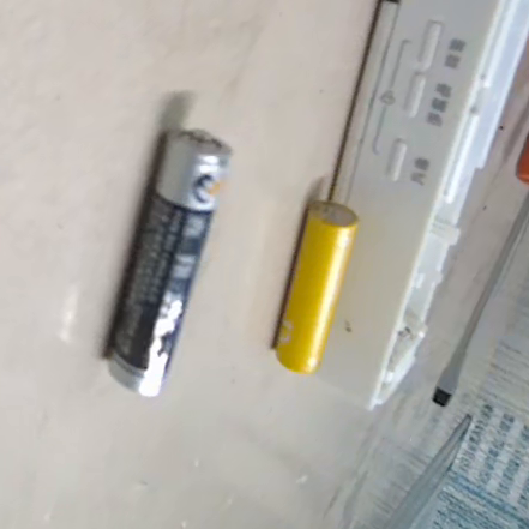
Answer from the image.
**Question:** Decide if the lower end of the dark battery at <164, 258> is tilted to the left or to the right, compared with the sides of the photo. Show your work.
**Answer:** Ends: lower <129, 390>; upper <198, 130>
Result: left

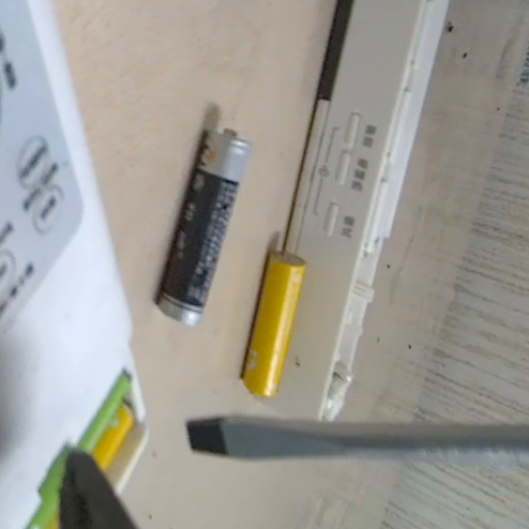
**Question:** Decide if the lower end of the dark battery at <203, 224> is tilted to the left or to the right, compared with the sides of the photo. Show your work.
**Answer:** Ends: lower <176, 320>; upper <230, 130>
Result: left

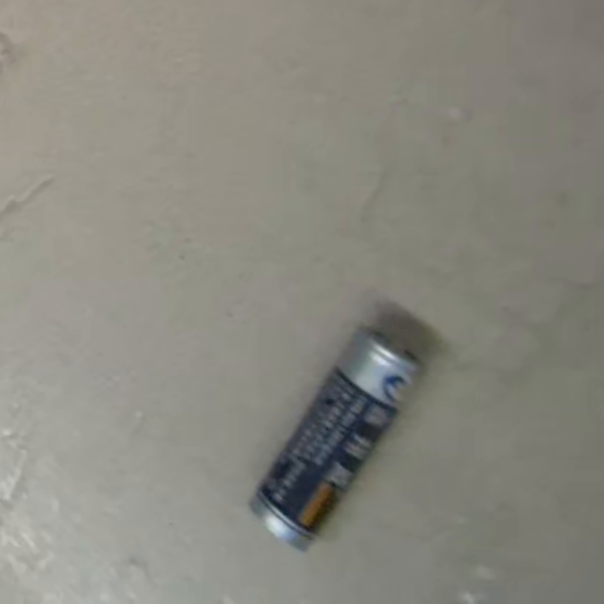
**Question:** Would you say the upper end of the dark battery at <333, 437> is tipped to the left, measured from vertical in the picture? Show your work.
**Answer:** Ends: upper <392, 342>; lower <274, 533>
Result: no

